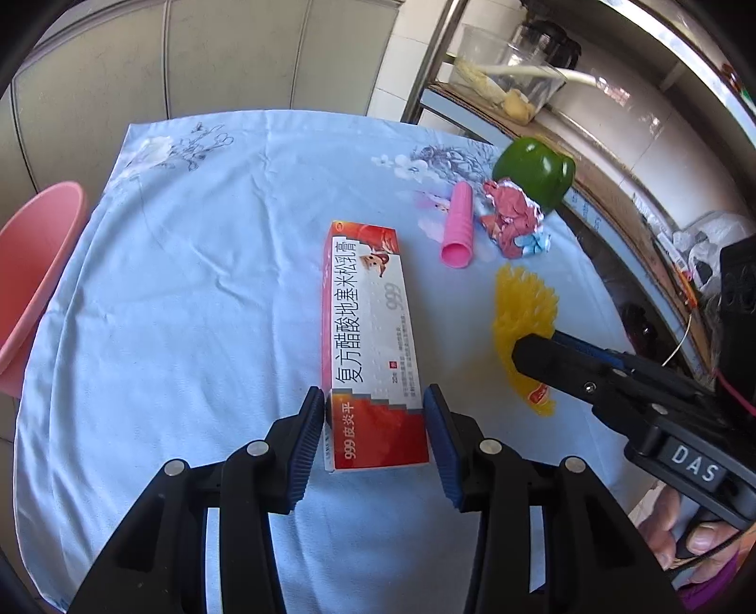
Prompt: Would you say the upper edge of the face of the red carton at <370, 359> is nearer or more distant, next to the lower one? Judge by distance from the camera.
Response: more distant

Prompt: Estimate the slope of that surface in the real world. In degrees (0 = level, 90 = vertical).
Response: 3°

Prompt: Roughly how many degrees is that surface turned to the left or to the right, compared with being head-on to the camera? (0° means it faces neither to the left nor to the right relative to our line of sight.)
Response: 12° right

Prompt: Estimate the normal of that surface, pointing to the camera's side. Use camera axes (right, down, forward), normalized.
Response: (0.21, -0.55, -0.81)

